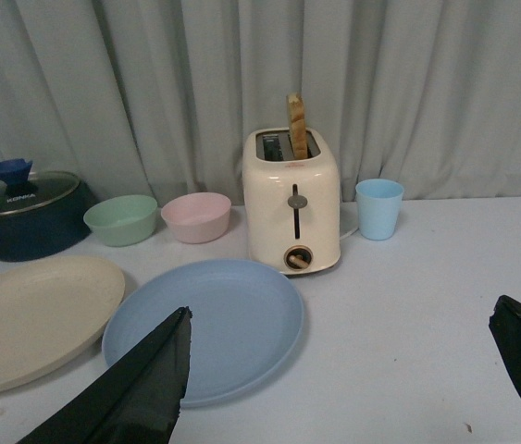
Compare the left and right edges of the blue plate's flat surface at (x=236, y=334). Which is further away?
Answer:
The left edge
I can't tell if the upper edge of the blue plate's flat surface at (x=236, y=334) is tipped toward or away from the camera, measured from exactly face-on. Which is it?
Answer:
Away from the camera
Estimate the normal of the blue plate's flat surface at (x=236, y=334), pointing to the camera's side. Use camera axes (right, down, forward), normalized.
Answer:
x=-0.09, y=-0.87, z=-0.49
